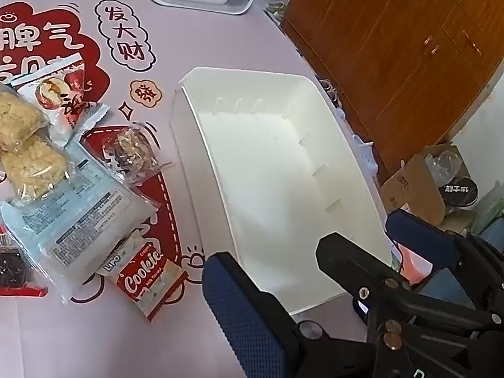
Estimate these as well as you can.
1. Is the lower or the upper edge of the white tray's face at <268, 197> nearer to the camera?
the lower edge
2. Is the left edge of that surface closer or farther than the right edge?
closer
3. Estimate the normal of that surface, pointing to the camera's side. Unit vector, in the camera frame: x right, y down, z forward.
(0.48, -0.47, -0.74)
